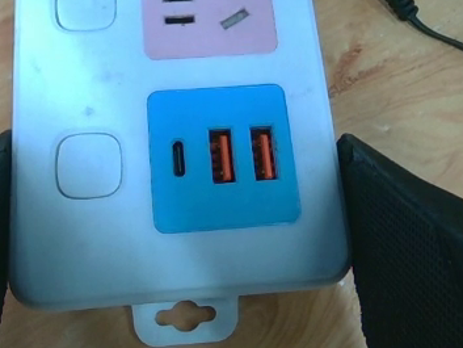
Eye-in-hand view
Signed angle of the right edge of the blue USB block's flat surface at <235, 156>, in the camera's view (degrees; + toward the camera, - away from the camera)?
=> -7
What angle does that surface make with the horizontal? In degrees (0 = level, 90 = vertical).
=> 1°
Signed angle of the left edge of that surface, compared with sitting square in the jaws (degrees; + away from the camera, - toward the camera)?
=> -2
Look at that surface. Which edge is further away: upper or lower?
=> the upper edge
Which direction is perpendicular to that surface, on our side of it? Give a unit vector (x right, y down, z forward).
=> [0.11, -0.17, -0.98]
